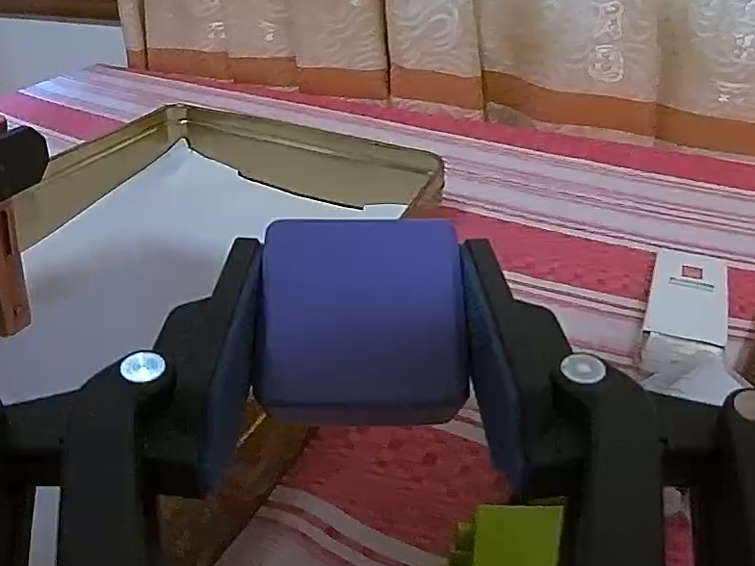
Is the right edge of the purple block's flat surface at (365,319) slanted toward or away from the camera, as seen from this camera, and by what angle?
away by 1 deg
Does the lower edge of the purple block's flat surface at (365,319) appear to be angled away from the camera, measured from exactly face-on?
no
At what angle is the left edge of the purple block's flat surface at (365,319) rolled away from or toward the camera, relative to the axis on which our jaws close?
0 deg
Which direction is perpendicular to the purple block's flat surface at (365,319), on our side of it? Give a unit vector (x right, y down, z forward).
[0.04, -0.37, -0.93]
